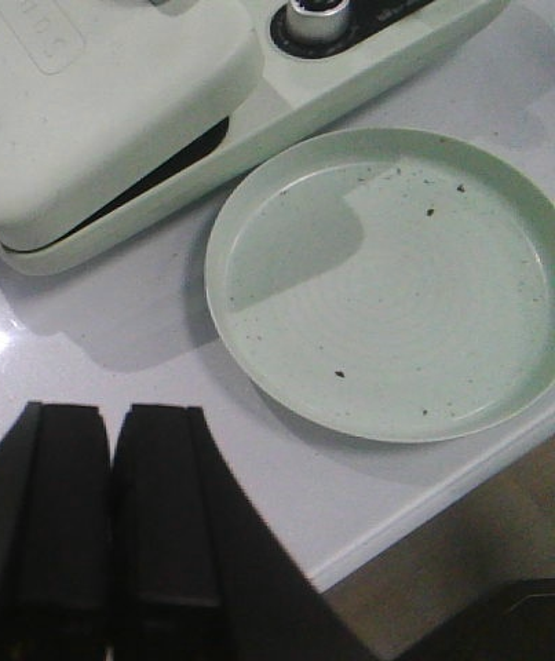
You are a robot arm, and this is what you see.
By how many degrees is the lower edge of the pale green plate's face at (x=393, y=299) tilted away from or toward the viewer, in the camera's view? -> toward the viewer by 26 deg
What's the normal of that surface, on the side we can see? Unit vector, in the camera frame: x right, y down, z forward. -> [0.03, -0.40, -0.92]
